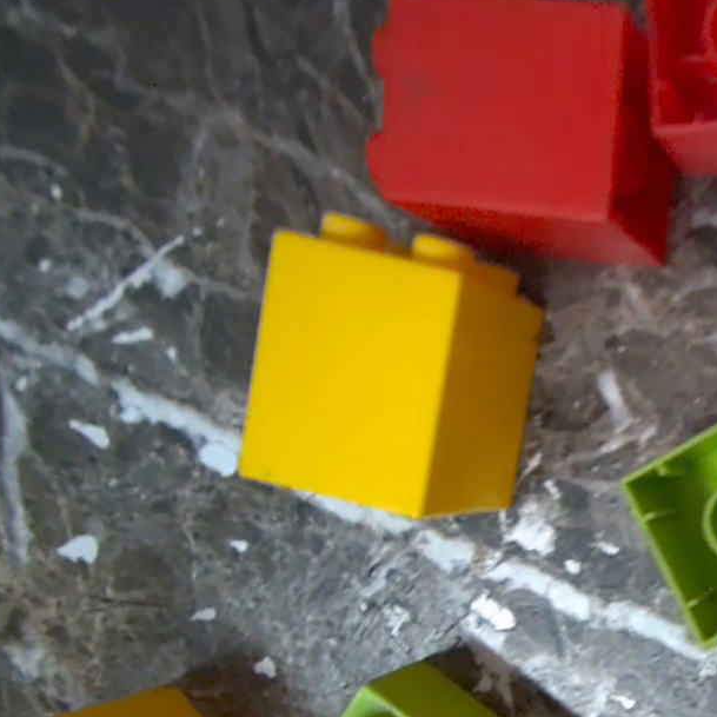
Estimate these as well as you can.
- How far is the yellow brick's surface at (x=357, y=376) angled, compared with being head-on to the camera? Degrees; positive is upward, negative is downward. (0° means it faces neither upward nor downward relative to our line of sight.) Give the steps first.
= Normal (right, down, forward): (-0.55, -0.07, -0.83)
Result: 4
